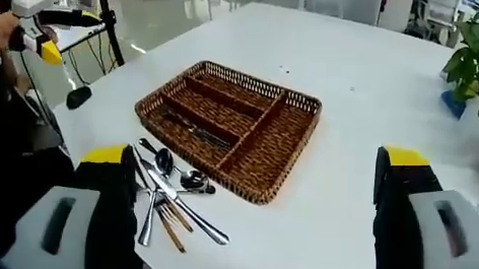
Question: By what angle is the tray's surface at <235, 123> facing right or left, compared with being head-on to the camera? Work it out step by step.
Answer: Normal (right, down, forward): [-0.06, -0.62, -0.78]
Result: 5° left

